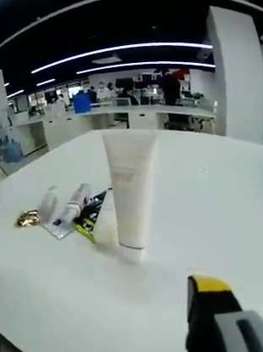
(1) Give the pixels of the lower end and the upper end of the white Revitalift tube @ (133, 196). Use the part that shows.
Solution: (132, 261) and (131, 132)
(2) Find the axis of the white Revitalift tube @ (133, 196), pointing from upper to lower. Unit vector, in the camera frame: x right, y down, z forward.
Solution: x=0.02, y=0.93, z=0.37
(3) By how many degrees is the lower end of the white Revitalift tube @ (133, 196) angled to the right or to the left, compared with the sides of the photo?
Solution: 0 degrees.
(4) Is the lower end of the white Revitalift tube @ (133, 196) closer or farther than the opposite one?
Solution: Farther.
